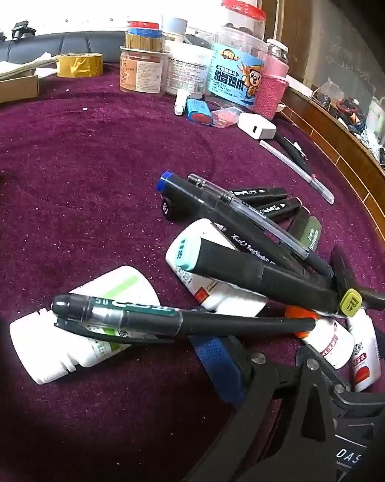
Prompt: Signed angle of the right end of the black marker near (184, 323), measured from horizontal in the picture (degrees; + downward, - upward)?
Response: 4

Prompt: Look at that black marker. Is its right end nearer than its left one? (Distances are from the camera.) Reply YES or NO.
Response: NO

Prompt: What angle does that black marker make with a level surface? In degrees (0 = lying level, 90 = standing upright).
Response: 6 degrees

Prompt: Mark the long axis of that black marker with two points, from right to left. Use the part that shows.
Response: (314, 323) and (52, 305)

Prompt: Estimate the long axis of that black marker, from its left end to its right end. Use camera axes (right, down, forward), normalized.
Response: (0.88, 0.18, 0.43)

